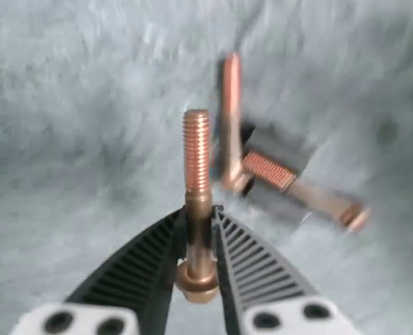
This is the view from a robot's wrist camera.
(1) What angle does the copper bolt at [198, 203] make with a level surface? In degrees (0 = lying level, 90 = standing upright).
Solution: 7°.
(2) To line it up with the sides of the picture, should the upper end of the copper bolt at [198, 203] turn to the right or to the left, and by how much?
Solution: Turn it to the right by 1°.
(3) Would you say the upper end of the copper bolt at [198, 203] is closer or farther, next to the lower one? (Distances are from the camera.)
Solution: Closer.
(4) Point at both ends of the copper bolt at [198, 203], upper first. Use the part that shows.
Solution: [195, 109] and [200, 303]
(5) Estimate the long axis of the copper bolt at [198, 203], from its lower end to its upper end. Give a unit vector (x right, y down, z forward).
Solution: x=-0.01, y=-0.95, z=-0.31
